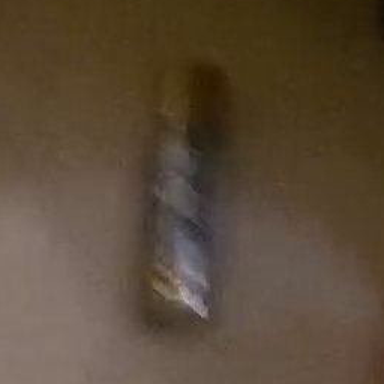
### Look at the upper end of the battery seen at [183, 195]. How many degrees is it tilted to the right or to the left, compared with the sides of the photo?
4 degrees to the right.

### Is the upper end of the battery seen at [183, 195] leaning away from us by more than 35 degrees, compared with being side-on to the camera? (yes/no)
No.

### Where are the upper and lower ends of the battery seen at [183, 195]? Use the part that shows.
[193, 61] and [174, 330]

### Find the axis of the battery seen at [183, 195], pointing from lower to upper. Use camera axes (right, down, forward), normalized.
[0.06, -0.94, 0.33]

